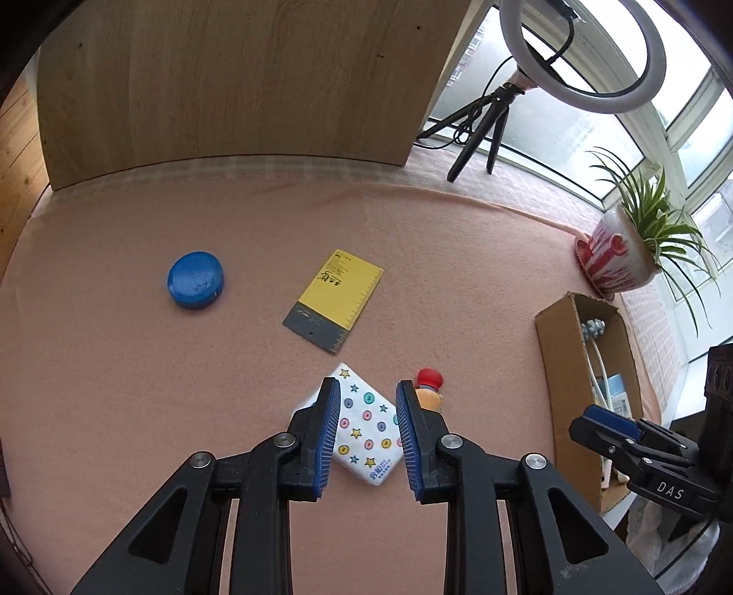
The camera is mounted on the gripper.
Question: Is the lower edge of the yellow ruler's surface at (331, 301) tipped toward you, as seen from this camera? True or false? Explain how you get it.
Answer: Normal (right, down, forward): x=0.28, y=-0.47, z=-0.84
Result: True.

